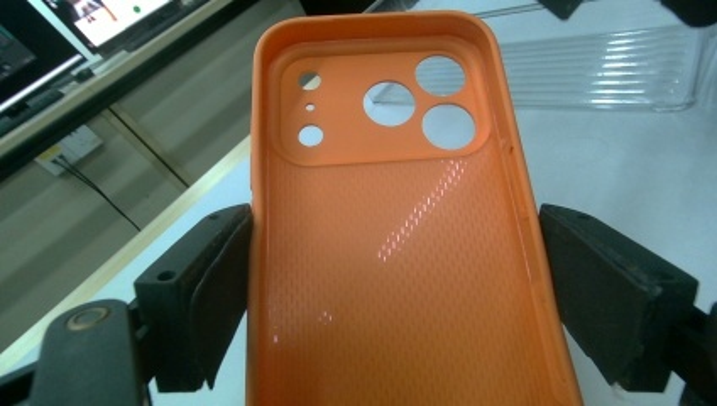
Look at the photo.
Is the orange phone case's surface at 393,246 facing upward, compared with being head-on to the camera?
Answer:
Yes.
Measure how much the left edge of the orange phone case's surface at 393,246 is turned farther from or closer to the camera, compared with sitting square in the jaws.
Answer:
0°.
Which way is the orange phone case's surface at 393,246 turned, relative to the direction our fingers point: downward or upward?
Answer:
Upward.
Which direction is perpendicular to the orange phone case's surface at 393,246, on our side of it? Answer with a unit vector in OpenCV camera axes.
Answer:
[0.01, -0.33, -0.94]
